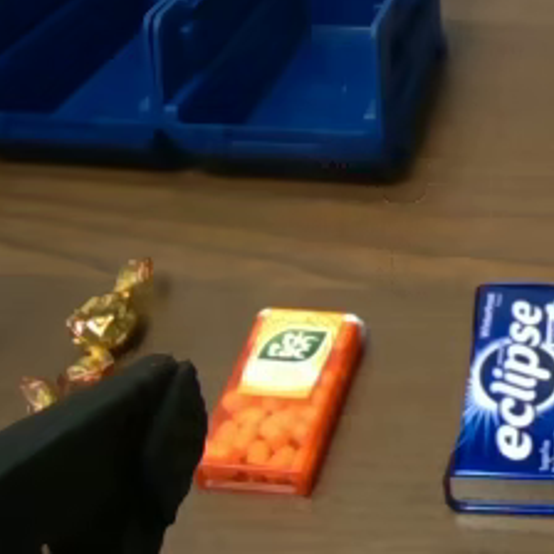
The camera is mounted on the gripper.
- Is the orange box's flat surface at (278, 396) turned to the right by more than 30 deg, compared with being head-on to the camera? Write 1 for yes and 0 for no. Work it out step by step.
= Normal (right, down, forward): (-0.22, -0.64, -0.74)
Result: 0
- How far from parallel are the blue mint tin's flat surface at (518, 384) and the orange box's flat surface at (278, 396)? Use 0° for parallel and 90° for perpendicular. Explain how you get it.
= Normal (right, down, forward): (-0.21, -0.69, -0.70)
Other normal: (-0.22, -0.64, -0.74)
Result: 3 deg
